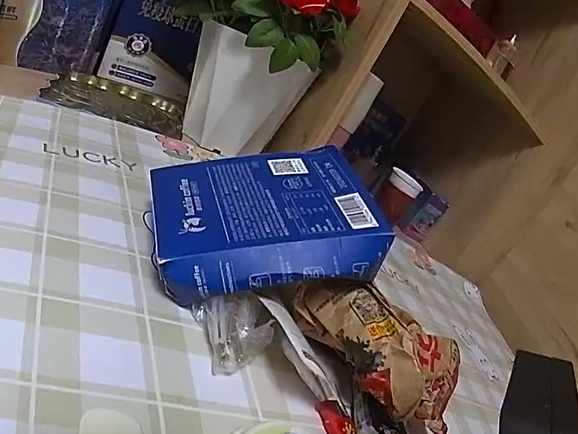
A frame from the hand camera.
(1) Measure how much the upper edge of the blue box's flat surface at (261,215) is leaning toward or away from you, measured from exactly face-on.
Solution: Away from me by 54°.
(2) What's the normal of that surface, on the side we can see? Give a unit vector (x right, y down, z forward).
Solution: [0.03, -0.81, -0.59]
